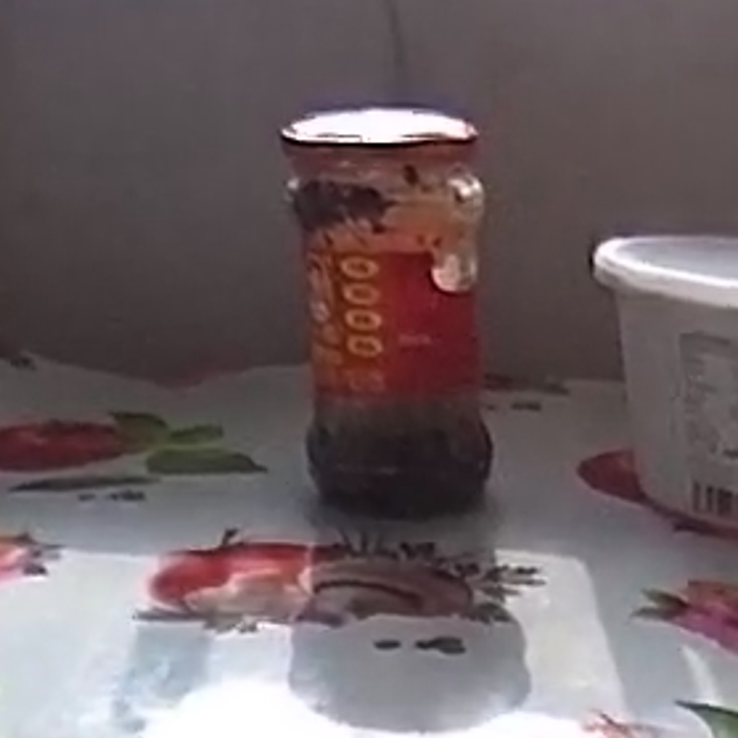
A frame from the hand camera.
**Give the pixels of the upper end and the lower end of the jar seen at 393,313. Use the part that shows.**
381,108 and 399,519

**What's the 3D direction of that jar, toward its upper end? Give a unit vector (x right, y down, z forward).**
[-0.02, -0.96, -0.27]

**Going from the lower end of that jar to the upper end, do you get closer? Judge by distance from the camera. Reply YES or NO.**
YES

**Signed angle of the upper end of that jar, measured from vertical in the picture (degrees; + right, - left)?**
-3

